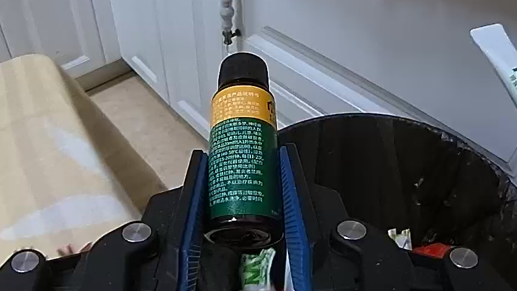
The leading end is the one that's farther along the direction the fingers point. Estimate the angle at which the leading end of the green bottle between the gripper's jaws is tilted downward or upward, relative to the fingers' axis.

32° up

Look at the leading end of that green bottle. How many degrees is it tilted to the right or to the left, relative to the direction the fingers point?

2° left

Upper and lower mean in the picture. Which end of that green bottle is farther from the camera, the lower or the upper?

upper

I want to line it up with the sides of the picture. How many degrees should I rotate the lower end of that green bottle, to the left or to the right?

turn it 2° left

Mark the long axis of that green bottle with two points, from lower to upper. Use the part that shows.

(246, 251) and (240, 52)

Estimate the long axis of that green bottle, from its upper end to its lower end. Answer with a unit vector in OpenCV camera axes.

[0.05, 0.86, -0.51]

